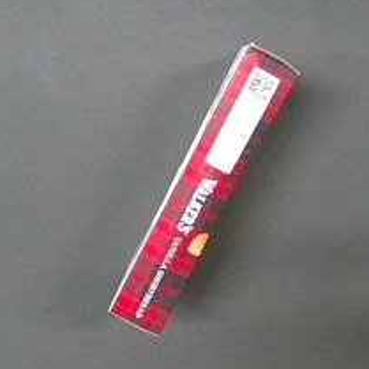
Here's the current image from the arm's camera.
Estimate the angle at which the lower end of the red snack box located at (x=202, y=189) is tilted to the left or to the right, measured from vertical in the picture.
Left by 26 degrees.
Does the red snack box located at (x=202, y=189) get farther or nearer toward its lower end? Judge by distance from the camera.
Farther.
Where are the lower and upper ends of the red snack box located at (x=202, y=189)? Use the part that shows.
(x=135, y=325) and (x=270, y=53)
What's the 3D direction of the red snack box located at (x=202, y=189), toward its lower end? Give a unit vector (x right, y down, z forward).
(-0.42, 0.87, 0.26)
